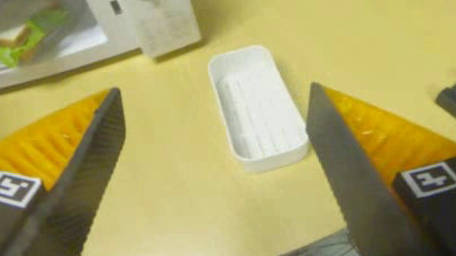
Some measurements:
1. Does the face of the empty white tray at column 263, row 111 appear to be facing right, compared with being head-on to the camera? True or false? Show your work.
Normal (right, down, forward): x=-0.22, y=-0.40, z=-0.89
Result: false
